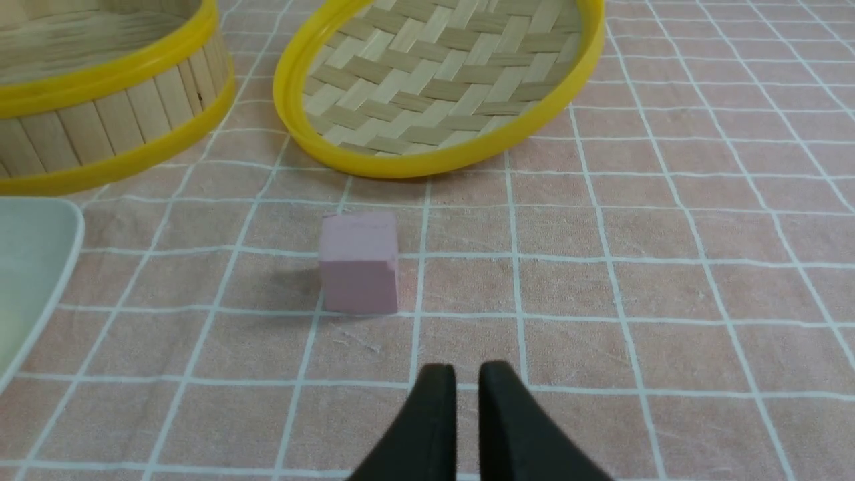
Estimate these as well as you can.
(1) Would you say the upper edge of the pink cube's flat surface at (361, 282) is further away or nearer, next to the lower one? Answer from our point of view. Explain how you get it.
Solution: Normal (right, down, forward): [-0.02, 0.65, -0.76]
Result: Nearer.
